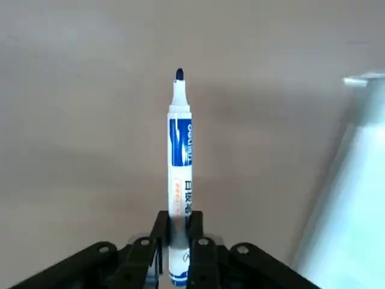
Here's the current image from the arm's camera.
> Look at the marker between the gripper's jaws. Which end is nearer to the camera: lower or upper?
upper
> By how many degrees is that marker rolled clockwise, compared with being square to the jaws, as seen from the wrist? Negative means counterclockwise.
1
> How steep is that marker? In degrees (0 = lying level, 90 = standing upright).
11 degrees
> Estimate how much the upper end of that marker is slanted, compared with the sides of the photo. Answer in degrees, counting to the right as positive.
0
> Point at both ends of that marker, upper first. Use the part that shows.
(179,68) and (178,286)
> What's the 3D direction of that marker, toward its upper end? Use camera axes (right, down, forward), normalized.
(0.01, -1.00, -0.10)
